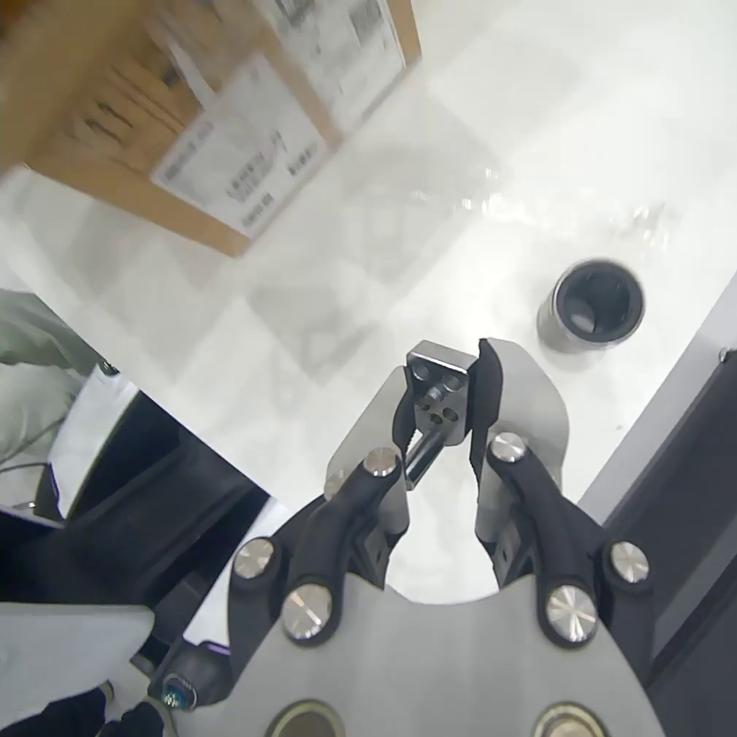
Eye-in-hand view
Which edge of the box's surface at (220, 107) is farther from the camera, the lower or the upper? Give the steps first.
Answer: Normal (right, down, forward): (0.69, 0.69, -0.22)
Result: Lower
